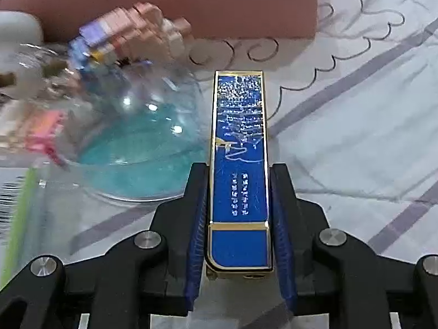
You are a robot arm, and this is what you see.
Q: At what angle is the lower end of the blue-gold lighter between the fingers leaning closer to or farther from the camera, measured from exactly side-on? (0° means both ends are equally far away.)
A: 32° closer to the camera.
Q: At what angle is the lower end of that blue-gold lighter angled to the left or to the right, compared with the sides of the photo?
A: 1° to the right.
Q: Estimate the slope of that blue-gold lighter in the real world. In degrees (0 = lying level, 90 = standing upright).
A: 3°.
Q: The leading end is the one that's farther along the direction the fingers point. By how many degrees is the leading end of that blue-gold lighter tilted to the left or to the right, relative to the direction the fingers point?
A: 1° to the left.
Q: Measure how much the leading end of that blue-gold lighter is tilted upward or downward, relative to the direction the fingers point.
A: 32° upward.
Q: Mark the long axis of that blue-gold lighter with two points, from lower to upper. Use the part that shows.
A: (240,276) and (235,71)
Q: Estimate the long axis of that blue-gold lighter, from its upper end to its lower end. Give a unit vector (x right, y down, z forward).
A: [-0.01, 0.86, -0.51]
